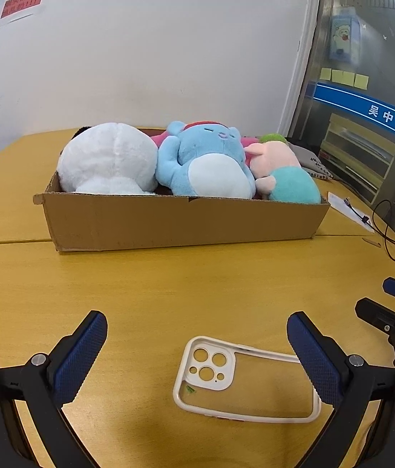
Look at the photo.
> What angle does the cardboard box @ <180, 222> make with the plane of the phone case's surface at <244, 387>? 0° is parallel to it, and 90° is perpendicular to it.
2 deg.
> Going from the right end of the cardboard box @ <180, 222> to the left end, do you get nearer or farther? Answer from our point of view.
Nearer.
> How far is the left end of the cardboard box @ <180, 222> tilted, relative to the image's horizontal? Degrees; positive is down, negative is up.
1
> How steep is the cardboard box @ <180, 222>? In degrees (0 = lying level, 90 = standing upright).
1 deg.
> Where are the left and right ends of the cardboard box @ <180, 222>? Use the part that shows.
<33, 229> and <329, 224>
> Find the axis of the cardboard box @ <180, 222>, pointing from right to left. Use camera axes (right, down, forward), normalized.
[-0.94, 0.03, -0.34]
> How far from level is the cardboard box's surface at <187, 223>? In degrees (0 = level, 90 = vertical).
85 deg.
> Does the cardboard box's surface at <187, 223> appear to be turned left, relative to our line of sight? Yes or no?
No.
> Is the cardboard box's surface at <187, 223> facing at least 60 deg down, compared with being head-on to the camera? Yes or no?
No.
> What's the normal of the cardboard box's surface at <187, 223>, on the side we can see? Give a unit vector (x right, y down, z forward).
[0.27, 0.69, -0.67]
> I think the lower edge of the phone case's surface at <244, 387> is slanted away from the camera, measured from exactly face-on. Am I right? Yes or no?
No.
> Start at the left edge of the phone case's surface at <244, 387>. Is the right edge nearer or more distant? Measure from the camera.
More distant.
